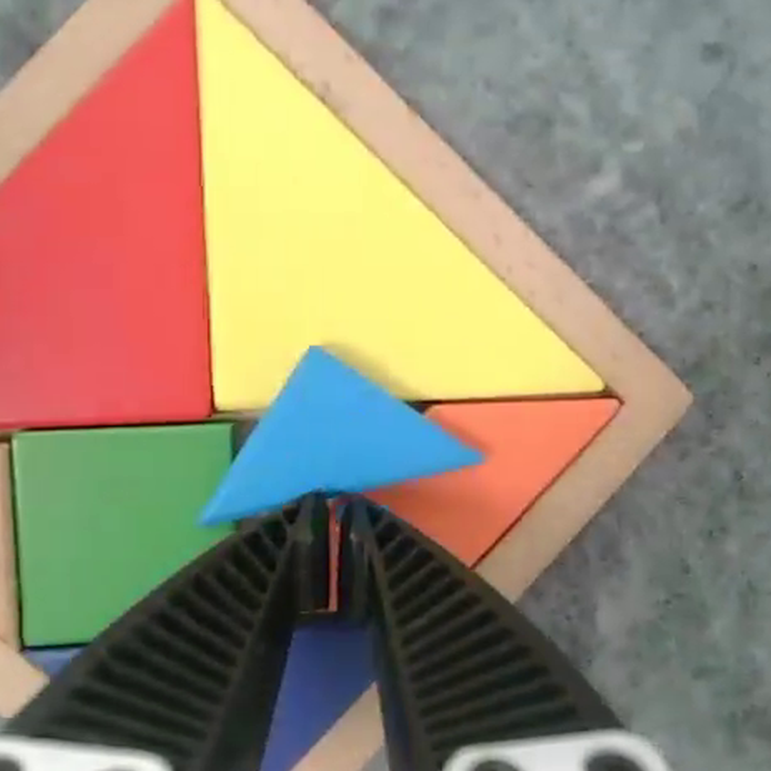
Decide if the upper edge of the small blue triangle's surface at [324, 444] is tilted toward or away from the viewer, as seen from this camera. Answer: Toward.
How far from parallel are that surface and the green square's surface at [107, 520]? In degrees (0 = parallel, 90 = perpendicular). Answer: 1°.
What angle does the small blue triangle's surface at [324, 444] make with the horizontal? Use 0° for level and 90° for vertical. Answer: 1°.
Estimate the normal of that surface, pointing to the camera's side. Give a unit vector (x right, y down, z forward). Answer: (0.14, 0.08, -0.99)
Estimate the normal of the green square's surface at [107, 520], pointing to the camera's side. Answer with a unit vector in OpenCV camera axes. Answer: (0.14, 0.07, -0.99)
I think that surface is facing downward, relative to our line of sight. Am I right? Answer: Yes.
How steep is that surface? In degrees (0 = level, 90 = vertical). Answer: 0°.
